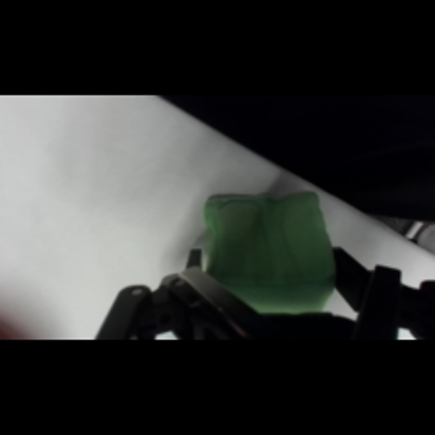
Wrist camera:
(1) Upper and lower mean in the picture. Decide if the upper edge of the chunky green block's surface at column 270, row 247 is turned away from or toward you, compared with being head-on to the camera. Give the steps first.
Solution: Normal (right, down, forward): x=-0.07, y=-0.45, z=-0.89
Result: away
